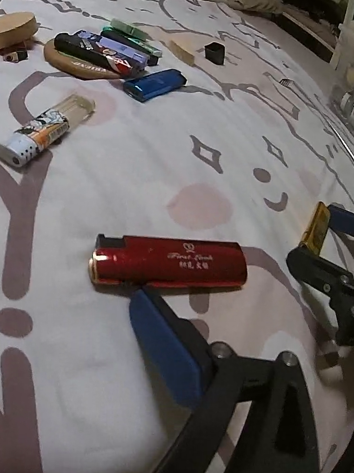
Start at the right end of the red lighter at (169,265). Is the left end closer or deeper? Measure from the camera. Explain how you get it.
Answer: Ends: left (89,257); right (248,270)
Axis, right to left (right, down, forward): x=-0.88, y=-0.11, z=-0.46
Result: closer
